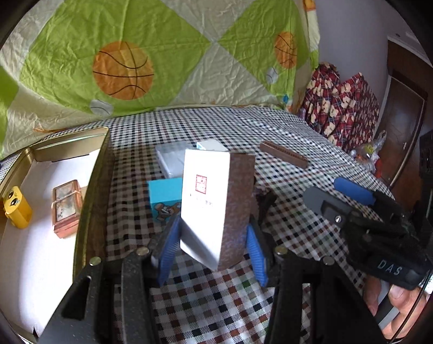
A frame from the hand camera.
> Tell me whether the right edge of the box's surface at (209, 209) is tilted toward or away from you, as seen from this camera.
toward
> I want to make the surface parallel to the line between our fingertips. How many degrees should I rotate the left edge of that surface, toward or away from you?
turn it toward me by 41 deg
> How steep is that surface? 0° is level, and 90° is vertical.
68 deg
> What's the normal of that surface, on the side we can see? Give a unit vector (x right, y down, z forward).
(-0.63, 0.02, -0.78)
